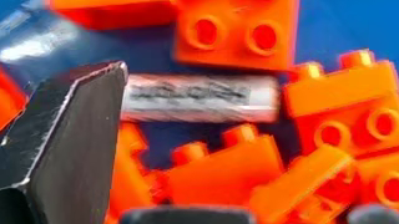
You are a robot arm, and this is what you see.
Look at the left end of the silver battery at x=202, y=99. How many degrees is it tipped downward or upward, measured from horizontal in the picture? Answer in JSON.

{"direction": "none", "degrees": 0}

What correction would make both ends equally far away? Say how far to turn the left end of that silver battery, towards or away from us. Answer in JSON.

{"turn": "towards", "degrees": 4}

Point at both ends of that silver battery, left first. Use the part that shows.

x=122, y=98 and x=279, y=99

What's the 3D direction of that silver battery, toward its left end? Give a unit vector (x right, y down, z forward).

x=-1.00, y=-0.01, z=0.07

